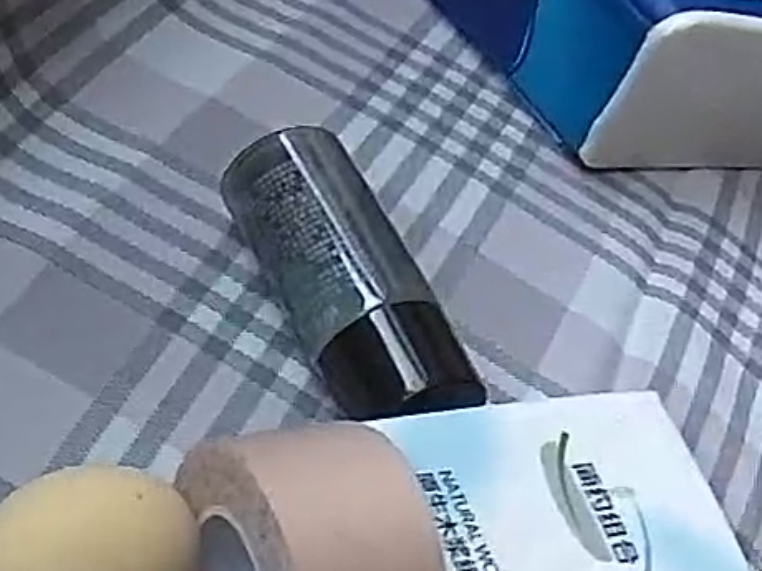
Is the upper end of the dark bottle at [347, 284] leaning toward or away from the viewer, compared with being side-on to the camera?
away
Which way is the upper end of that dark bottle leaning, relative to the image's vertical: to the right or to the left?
left
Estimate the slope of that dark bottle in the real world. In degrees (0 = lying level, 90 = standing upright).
1°
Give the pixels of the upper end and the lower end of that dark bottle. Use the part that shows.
[257, 141] and [432, 431]
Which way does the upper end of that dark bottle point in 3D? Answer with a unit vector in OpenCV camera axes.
(-0.44, -0.76, 0.47)
